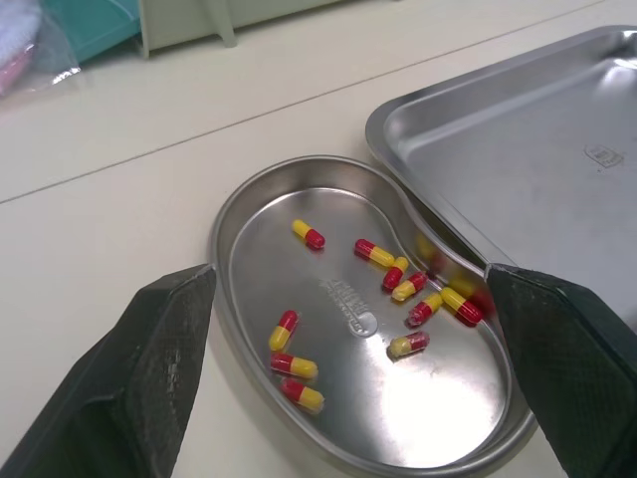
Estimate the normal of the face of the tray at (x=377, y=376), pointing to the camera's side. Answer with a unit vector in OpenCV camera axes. x=-0.04, y=-0.60, z=-0.80
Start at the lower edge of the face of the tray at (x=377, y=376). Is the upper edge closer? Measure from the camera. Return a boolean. False
